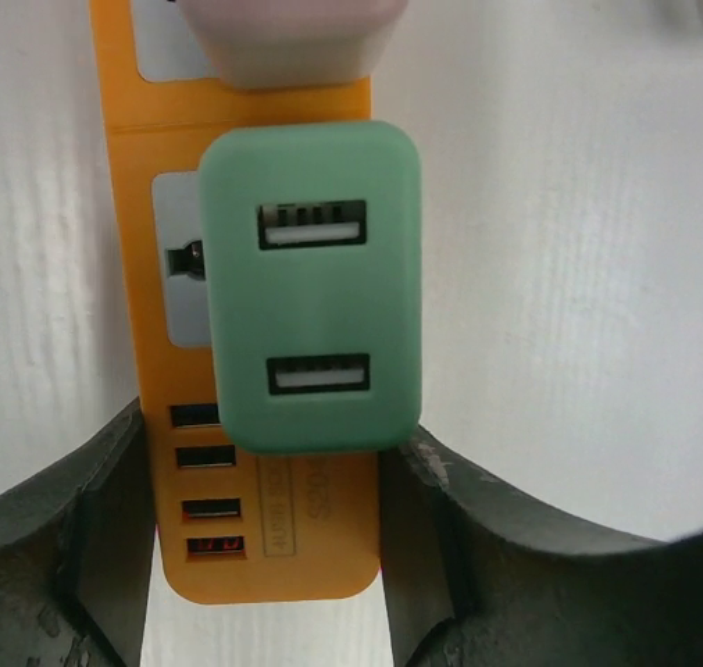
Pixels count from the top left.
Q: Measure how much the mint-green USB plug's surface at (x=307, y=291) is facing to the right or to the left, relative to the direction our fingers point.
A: 0°
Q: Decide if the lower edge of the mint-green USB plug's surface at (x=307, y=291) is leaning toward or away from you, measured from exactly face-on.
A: away from me
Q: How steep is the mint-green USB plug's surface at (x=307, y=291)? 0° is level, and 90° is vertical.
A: 7°
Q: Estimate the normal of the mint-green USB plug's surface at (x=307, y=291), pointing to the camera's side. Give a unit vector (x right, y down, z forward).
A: (0.13, 0.28, -0.95)
